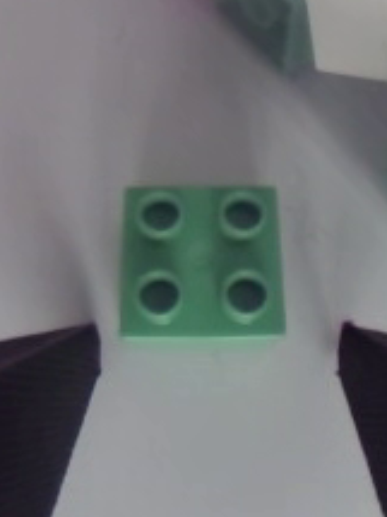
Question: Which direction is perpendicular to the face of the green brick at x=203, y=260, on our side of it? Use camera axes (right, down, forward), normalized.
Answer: (-0.02, -0.29, -0.96)

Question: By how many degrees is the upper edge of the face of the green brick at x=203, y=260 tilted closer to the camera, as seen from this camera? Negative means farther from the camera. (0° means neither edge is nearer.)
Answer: -17

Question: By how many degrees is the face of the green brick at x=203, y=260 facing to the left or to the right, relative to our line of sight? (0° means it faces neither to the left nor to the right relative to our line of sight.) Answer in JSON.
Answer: {"direction": "none", "degrees": 0}

